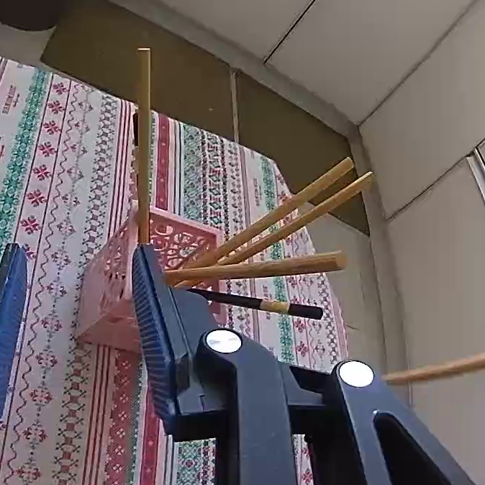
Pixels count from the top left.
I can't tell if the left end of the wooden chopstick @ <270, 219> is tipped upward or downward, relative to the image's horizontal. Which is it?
Downward.
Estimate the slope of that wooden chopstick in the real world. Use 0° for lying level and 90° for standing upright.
57 degrees.
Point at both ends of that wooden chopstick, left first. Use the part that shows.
<184, 272> and <352, 161>
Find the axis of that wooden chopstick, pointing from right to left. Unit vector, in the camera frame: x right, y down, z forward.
[-0.85, 0.52, 0.12]
